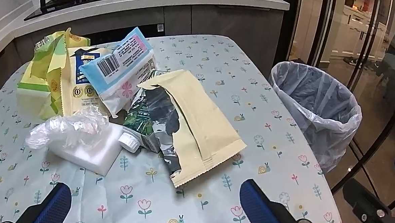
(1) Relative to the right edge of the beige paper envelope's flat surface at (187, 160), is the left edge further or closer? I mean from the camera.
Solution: Closer.
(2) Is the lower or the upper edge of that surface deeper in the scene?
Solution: The upper edge.
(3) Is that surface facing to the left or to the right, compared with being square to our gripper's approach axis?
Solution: To the right.
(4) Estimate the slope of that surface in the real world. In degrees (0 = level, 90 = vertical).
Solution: 31 degrees.
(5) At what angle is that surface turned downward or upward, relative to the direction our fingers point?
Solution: 39 degrees upward.
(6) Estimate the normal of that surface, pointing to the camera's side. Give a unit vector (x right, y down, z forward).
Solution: (0.47, -0.42, -0.77)
